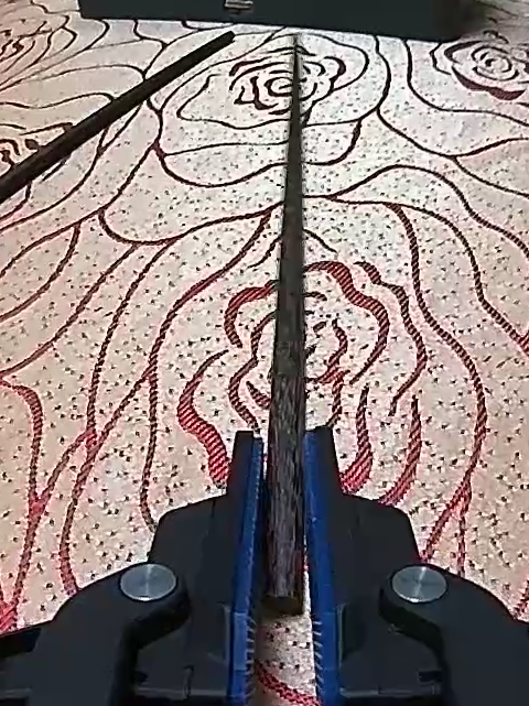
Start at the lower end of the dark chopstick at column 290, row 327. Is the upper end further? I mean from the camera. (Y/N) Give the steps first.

Ends: upper column 299, row 37; lower column 280, row 616
Axis, lower to upper (right, down, forward): (0.05, -0.73, 0.68)
Result: Y

